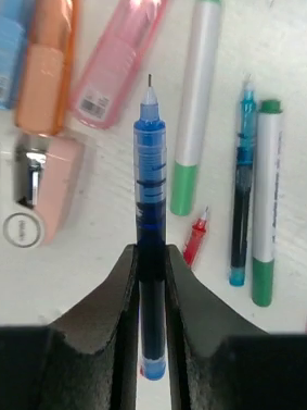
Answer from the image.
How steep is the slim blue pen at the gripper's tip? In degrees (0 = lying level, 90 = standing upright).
8 degrees.
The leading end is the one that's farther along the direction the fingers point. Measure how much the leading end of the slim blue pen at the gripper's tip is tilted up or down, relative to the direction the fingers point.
Up by 63 degrees.
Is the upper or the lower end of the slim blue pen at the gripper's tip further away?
Lower.
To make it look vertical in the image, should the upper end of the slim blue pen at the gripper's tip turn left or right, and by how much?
Turn it right by 1 degree.
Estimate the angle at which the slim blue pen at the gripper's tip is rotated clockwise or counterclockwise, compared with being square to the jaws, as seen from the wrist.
Counterclockwise by 1 degree.
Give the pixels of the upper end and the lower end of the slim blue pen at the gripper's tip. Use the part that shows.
(147, 75) and (154, 380)
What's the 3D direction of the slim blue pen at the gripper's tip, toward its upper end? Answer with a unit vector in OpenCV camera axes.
x=-0.02, y=-0.90, z=-0.43
